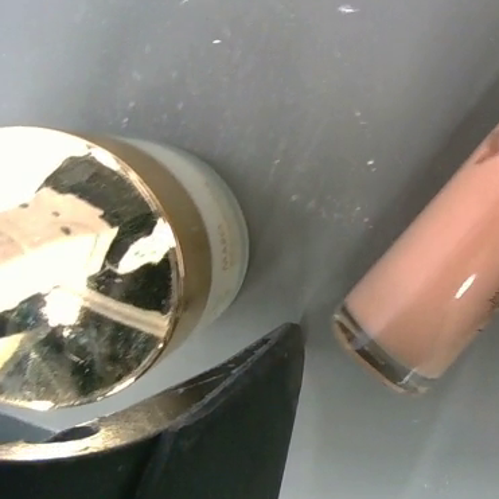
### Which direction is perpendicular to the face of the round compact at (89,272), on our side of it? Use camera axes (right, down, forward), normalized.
[-0.22, 0.10, -0.97]

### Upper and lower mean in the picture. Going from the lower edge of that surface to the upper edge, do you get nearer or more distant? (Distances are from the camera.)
nearer

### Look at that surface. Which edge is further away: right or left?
left

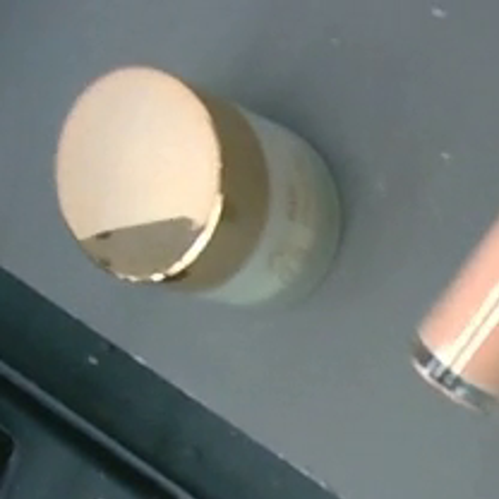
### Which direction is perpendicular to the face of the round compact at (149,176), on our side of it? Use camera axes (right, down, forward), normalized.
[-0.63, -0.19, -0.75]

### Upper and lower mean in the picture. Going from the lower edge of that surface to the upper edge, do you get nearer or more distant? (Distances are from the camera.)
more distant

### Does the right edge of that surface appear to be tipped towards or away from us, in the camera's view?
towards

